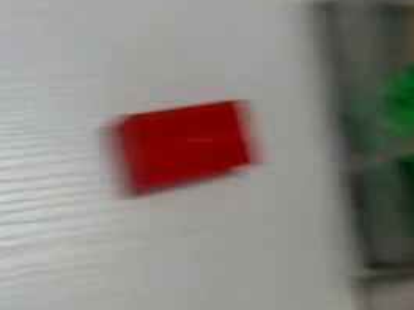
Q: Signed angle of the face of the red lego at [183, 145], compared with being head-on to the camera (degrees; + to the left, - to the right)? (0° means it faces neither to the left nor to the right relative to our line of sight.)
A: -29
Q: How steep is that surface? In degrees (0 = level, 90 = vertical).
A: 5 deg.
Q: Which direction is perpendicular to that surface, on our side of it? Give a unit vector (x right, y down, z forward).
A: (0.51, -0.14, -0.85)
